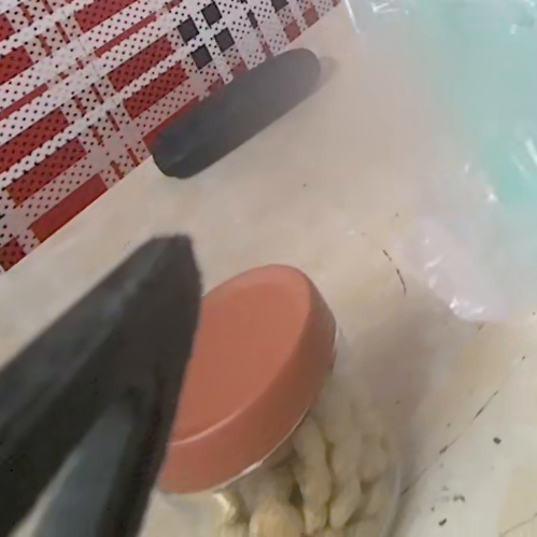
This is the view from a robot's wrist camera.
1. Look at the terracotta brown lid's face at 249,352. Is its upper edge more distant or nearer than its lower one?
more distant
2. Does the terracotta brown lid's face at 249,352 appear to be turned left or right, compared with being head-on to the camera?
left
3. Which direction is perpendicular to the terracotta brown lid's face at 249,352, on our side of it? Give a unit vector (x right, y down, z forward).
[-0.45, -0.67, -0.59]
